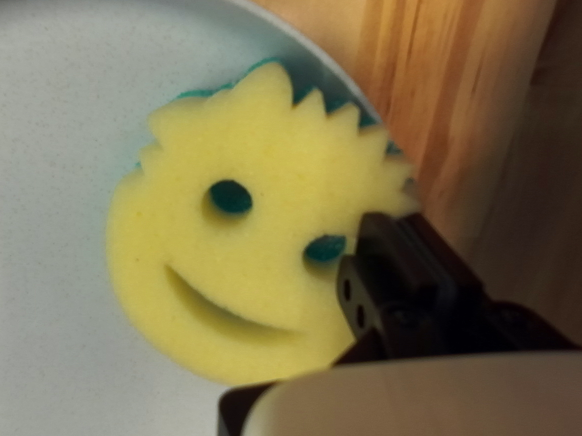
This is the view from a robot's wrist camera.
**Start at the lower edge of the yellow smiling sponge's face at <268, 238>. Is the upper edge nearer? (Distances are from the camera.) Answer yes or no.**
yes

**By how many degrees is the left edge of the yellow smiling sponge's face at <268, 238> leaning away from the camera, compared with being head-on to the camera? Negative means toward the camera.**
0

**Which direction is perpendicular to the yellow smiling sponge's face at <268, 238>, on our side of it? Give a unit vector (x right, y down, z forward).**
x=0.04, y=0.27, z=-0.96

